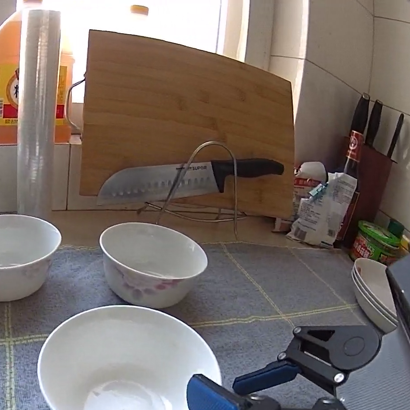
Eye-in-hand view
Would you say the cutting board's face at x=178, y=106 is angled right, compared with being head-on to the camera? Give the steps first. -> Normal (right, down, forward): [0.46, 0.00, -0.89]
Result: yep
